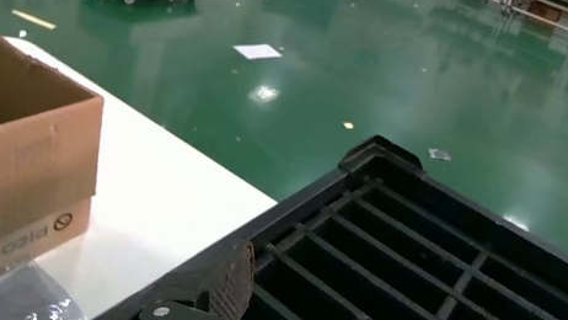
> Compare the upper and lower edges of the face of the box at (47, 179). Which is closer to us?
the upper edge
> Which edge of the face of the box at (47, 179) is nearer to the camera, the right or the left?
the left edge
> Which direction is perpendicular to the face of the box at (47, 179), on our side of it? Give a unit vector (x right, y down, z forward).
[0.78, 0.47, -0.40]
